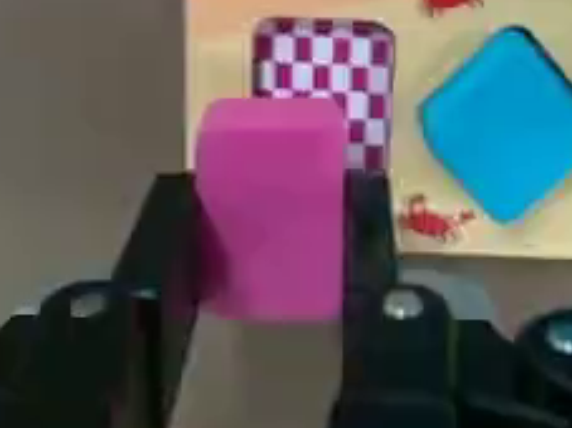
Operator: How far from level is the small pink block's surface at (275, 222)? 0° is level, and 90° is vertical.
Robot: 7°
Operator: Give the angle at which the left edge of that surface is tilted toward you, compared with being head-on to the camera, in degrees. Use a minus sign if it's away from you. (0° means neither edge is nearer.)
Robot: -1
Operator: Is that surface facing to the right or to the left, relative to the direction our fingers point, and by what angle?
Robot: to the right by 2°
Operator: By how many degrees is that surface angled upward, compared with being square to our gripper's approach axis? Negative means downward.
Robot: -1
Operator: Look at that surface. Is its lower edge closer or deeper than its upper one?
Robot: deeper
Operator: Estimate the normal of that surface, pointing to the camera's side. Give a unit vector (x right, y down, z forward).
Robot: (-0.01, 0.42, -0.91)
